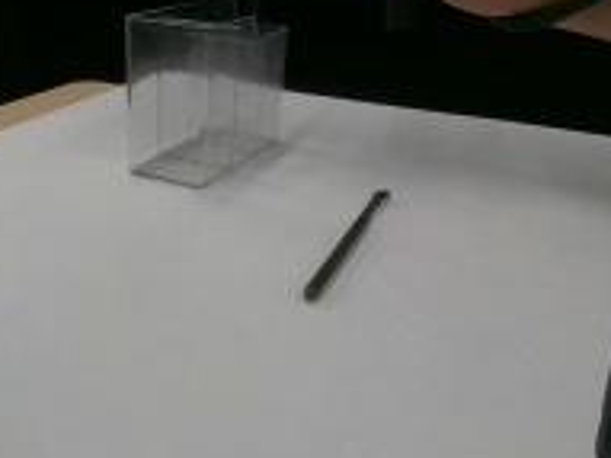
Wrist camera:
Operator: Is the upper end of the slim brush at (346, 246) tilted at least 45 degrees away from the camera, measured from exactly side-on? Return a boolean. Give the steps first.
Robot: Ends: upper (385, 188); lower (307, 302)
Axis, lower to upper (right, down, forward): x=0.31, y=-0.37, z=0.88
Result: true
